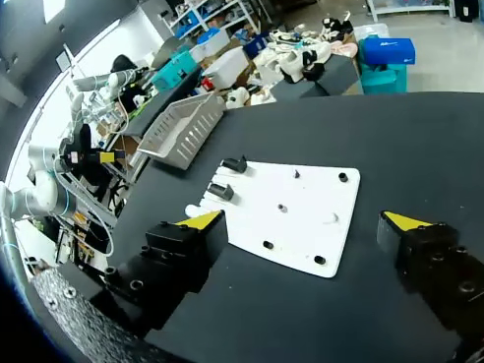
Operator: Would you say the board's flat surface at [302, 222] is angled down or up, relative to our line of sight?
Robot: Up.
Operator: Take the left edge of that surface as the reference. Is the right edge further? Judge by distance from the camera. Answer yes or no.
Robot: No.
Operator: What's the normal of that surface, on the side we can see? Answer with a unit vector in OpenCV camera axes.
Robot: x=-0.58, y=-0.50, z=-0.65
